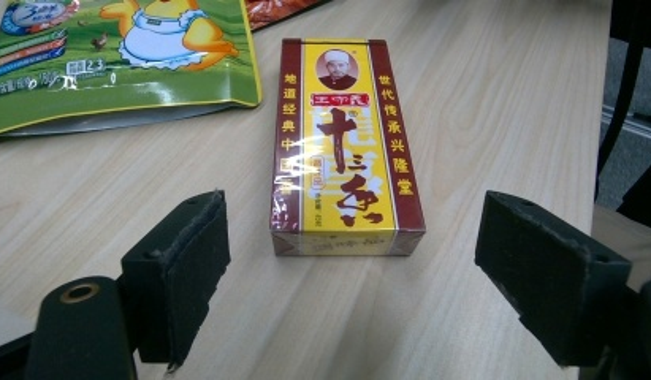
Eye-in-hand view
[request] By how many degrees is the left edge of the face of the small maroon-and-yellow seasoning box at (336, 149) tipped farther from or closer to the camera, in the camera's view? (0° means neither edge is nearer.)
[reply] Closer by 6 degrees.
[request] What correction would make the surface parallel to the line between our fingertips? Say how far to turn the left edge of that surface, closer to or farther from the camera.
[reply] Turn it farther from the camera by 3 degrees.
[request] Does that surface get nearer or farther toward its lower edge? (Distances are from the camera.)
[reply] Nearer.
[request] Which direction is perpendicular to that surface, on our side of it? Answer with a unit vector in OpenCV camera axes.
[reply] [0.05, -0.55, -0.83]
